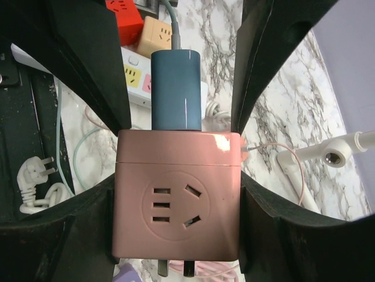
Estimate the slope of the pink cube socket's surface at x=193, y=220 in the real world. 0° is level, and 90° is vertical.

27 degrees

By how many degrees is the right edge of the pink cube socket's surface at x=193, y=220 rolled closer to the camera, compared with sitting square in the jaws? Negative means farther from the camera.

1

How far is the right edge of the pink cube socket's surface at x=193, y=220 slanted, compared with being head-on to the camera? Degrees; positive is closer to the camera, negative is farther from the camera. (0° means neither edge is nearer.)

0

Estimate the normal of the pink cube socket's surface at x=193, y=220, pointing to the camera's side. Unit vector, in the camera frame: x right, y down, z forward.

[-0.02, -0.12, -0.99]

